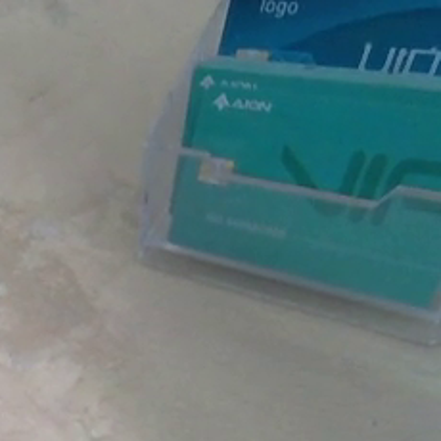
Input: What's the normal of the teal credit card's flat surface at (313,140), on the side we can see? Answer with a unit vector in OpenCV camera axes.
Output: [-0.41, 0.16, -0.90]
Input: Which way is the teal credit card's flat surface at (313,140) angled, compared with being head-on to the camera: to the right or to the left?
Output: left
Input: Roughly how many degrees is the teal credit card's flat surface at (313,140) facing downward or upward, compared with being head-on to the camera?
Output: down by 6 degrees
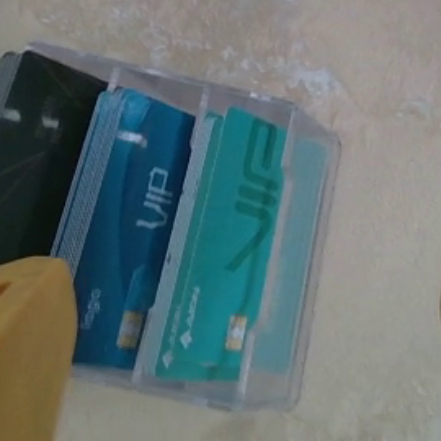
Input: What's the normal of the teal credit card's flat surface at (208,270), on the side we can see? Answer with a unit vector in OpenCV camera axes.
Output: [0.58, 0.10, -0.81]
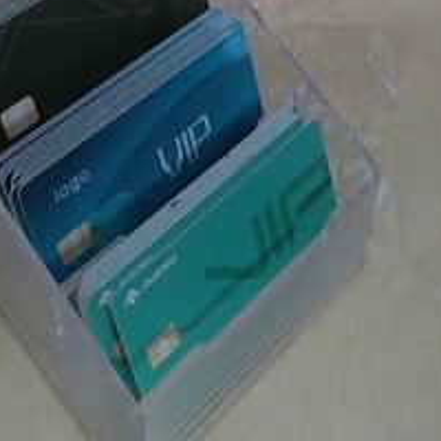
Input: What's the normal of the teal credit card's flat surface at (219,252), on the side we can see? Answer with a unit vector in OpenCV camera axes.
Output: [0.70, 0.34, -0.63]
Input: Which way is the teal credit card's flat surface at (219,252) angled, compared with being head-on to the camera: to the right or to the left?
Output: right
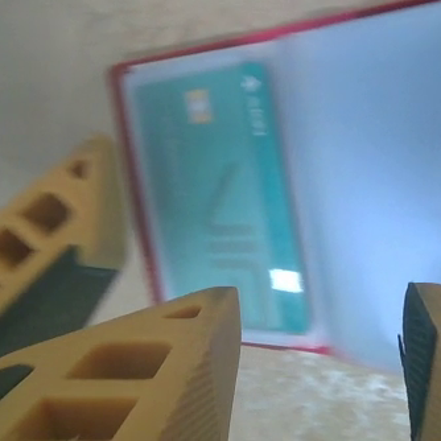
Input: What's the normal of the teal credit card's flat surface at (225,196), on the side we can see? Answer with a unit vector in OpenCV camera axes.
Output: [-0.63, 0.29, -0.72]
